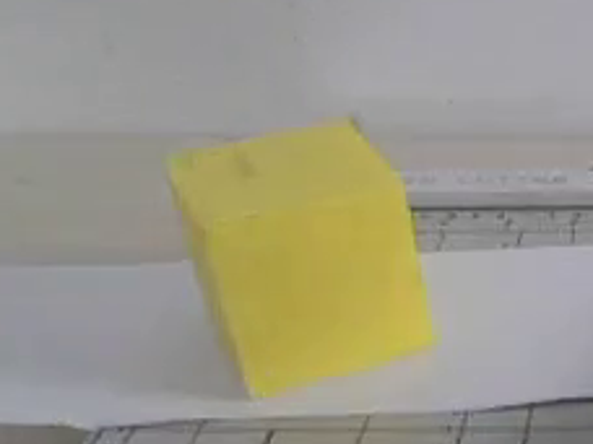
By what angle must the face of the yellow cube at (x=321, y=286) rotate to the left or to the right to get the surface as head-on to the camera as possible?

Turn it 16° to the left

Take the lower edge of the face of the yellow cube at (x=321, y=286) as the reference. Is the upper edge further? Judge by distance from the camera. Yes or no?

No

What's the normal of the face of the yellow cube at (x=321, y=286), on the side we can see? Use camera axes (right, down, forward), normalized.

[0.23, 0.38, -0.90]

